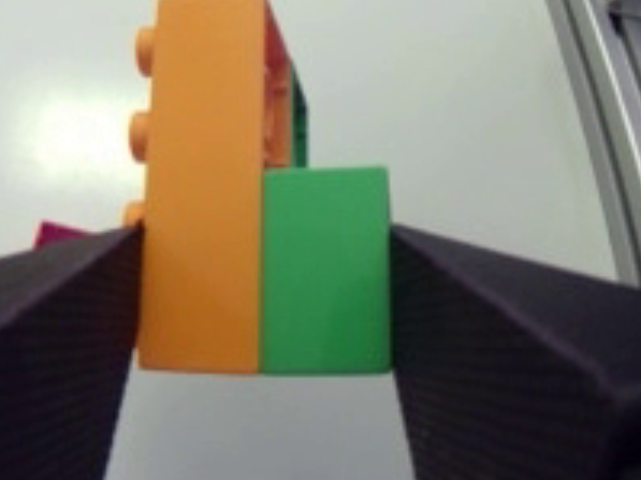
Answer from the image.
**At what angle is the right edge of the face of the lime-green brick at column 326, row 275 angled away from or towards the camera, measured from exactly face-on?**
Towards by 8 degrees.

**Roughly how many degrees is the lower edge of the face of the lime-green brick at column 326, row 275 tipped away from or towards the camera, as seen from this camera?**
Towards by 4 degrees.

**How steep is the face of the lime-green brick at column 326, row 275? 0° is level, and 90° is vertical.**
29 degrees.

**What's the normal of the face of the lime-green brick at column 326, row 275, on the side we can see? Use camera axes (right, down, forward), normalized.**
[-0.15, -0.12, -0.98]

